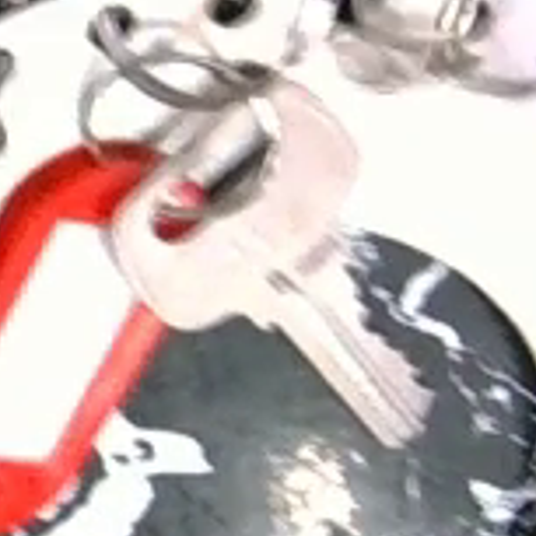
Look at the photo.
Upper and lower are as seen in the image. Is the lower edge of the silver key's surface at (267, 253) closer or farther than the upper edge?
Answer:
farther
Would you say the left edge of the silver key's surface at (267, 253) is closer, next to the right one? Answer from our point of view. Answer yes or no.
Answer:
yes
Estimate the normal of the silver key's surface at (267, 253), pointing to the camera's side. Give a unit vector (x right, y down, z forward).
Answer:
(0.68, 0.30, -0.67)
